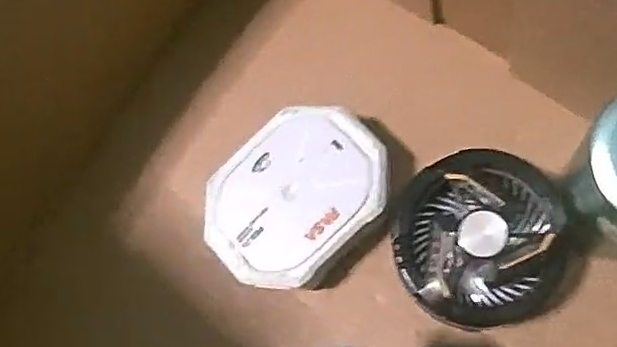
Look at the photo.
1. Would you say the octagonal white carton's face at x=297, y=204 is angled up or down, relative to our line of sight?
Up
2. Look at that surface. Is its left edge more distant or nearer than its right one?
More distant
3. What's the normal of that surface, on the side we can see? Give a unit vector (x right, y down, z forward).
[-0.22, -0.25, -0.94]
